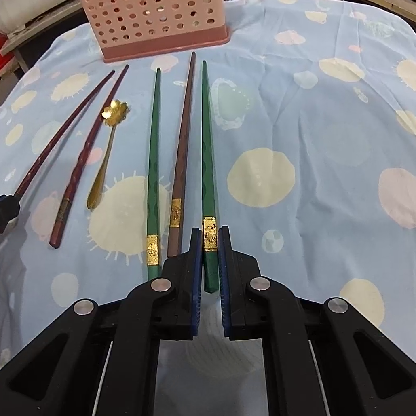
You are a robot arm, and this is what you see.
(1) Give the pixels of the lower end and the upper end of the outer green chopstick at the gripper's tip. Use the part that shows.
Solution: (x=213, y=292) and (x=204, y=61)
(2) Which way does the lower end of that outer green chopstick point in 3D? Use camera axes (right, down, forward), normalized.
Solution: [0.03, 0.82, -0.58]
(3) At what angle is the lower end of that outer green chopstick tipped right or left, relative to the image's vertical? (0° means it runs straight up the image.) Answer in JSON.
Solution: {"direction": "right", "degrees": 2}
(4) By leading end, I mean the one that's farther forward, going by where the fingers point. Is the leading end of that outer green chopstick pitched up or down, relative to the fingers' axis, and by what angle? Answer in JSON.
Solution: {"direction": "up", "degrees": 32}
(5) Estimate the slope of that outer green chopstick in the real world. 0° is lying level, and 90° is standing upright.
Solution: 7 deg.
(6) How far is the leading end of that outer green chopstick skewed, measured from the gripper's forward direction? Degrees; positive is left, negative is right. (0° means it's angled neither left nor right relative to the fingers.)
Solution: 3
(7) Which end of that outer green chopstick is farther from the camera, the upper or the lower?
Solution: The upper end.
